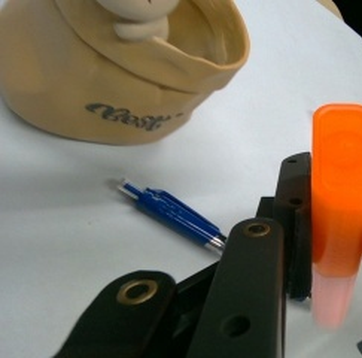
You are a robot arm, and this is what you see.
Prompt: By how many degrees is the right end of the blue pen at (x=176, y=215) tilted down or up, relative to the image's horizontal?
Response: 31° down

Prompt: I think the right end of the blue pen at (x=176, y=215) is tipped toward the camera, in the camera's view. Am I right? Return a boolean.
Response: false

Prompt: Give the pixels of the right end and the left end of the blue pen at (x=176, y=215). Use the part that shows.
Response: (x=226, y=246) and (x=122, y=182)

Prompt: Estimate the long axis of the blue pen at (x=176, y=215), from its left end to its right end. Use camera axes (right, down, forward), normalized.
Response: [0.78, 0.58, 0.23]

